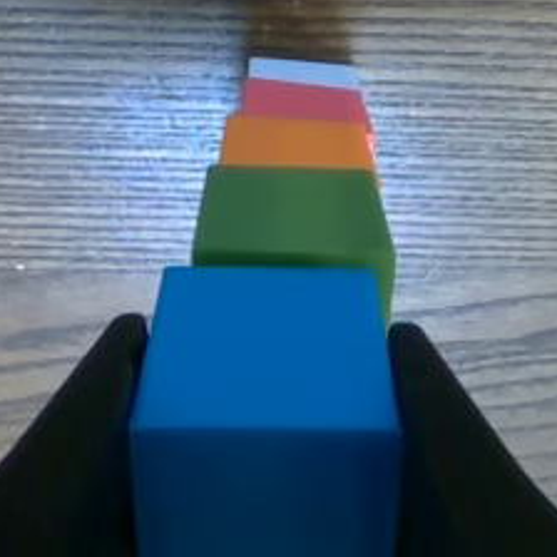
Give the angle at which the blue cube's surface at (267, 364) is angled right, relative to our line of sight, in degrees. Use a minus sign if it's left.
2
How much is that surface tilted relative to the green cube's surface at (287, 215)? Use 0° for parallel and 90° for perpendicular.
1°
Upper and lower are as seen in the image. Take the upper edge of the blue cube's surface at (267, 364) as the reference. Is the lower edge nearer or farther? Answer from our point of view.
nearer
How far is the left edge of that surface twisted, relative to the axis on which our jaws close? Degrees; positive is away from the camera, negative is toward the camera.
0
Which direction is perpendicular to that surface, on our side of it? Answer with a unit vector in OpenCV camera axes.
(0.02, -0.81, -0.59)
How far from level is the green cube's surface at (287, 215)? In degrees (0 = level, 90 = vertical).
85°
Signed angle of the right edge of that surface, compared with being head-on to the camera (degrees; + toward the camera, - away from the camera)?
-1
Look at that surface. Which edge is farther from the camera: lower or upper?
upper
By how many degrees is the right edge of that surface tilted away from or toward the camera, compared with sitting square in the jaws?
toward by 1°
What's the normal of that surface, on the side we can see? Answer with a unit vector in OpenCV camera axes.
(0.01, -0.82, -0.58)
